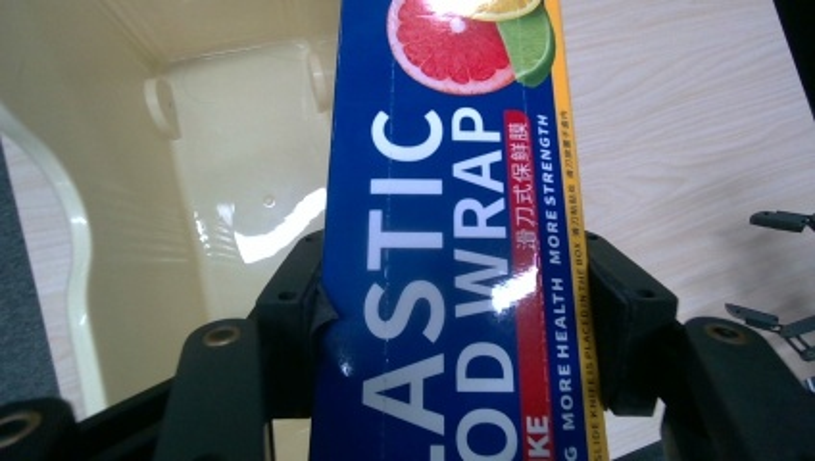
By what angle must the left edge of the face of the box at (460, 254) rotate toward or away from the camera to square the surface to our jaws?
Turn it away from the camera by 1°.
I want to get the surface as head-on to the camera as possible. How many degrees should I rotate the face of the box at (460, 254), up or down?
Turn it down by 12°.
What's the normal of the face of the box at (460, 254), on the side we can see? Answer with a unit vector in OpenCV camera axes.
[0.01, -0.27, -0.96]
